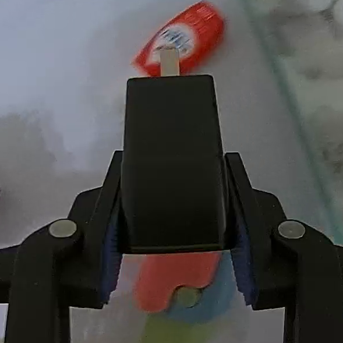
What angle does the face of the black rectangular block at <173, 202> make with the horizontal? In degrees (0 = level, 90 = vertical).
7 degrees
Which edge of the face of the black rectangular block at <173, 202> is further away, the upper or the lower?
the upper edge
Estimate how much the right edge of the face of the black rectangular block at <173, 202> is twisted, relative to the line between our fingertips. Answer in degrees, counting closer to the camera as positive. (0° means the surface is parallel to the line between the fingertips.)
2
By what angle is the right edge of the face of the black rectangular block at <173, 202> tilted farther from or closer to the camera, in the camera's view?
closer to the camera by 2 degrees
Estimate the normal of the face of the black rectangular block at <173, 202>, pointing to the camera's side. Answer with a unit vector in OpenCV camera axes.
(-0.03, -0.23, -0.97)
